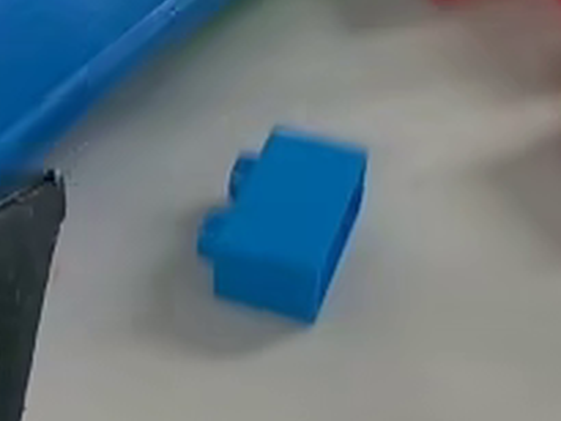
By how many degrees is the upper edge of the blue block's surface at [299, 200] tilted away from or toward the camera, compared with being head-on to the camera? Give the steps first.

Normal (right, down, forward): (0.05, -0.64, -0.76)
Result: Away from the camera by 41 degrees

